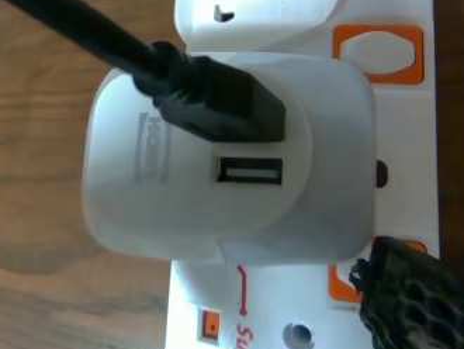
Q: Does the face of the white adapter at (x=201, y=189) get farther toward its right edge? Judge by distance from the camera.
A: No.
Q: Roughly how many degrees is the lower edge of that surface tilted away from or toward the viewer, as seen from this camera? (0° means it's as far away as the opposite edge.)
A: Toward by 2°.
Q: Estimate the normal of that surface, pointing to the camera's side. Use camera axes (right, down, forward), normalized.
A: [-0.25, -0.06, -0.97]
